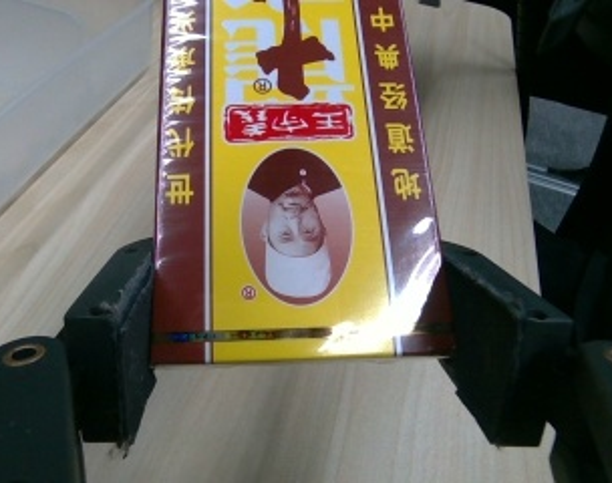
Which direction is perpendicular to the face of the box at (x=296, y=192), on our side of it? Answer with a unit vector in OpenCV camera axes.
(0.11, -0.27, -0.96)
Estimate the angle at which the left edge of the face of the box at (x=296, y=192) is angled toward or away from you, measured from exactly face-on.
Toward me by 5°
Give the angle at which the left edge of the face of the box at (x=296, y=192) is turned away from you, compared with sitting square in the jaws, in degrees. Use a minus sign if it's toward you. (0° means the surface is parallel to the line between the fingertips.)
0
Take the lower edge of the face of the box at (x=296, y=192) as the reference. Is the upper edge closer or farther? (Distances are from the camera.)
Farther
